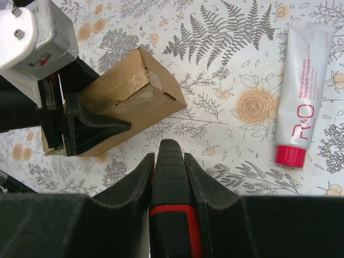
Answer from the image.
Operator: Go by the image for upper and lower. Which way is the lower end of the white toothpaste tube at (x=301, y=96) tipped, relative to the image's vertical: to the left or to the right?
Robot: left
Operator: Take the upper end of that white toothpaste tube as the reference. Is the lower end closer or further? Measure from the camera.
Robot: closer
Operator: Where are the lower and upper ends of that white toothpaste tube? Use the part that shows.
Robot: (x=290, y=166) and (x=313, y=17)
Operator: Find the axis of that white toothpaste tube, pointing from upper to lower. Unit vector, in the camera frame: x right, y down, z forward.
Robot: x=-0.24, y=0.96, z=-0.16
